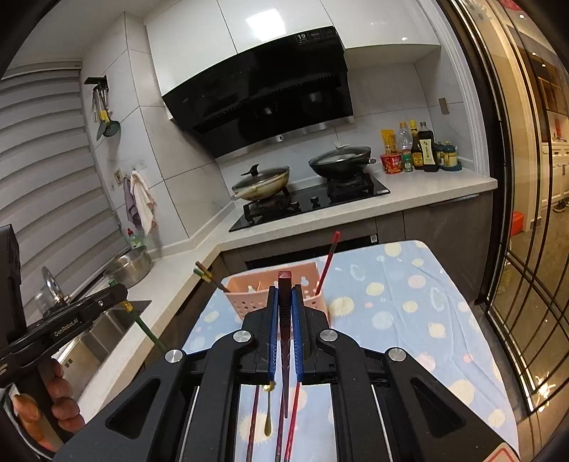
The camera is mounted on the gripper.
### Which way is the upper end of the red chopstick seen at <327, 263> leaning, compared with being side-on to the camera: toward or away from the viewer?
toward

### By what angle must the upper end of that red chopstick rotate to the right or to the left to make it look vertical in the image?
turn it left by 20°

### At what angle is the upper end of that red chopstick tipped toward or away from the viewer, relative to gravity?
away by 7°

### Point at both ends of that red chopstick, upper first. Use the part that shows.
<338, 230> and <316, 295>

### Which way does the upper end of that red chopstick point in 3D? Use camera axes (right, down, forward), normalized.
x=0.24, y=-0.92, z=-0.30

